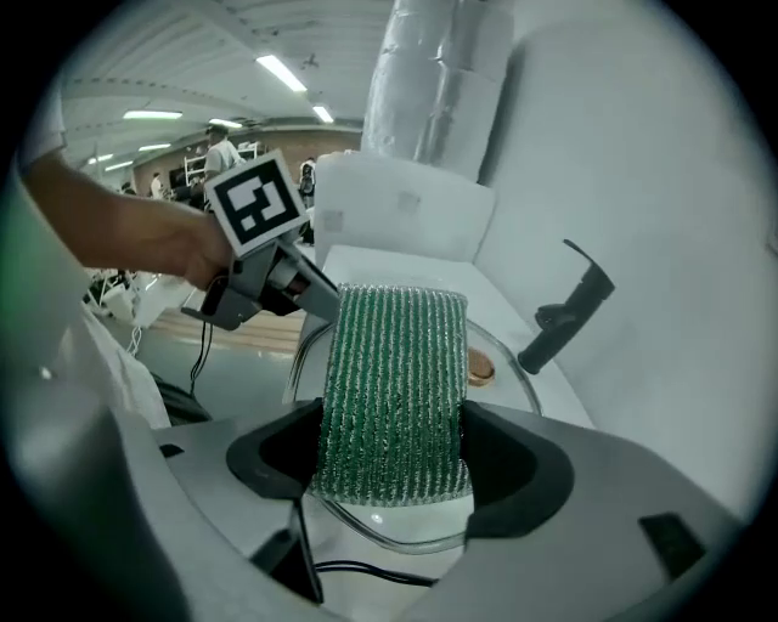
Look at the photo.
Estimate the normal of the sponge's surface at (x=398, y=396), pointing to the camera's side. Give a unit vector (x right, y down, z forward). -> x=0.03, y=-0.43, z=-0.90
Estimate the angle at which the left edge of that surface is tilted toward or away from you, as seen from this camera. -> 4° toward me.
